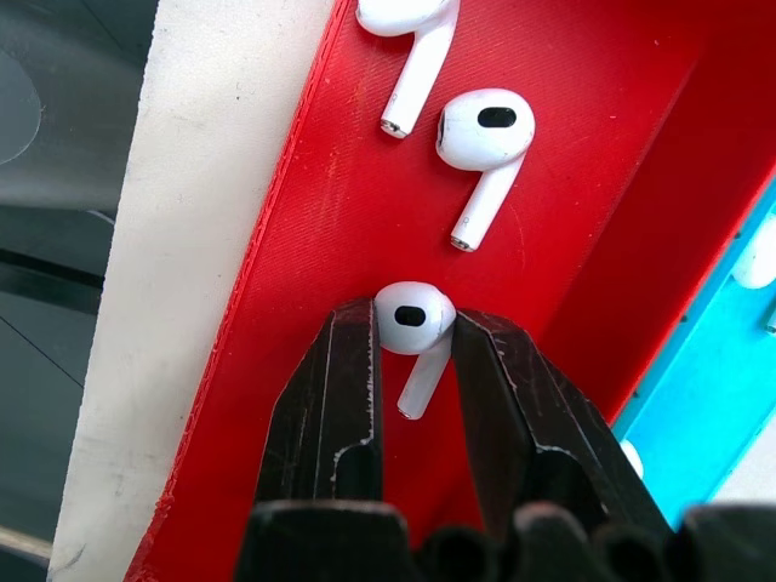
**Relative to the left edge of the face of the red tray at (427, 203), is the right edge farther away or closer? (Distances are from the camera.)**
Farther away.

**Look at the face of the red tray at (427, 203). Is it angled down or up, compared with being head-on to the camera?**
Down.

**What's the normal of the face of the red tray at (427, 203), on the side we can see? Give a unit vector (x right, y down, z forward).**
(0.12, 0.33, -0.94)

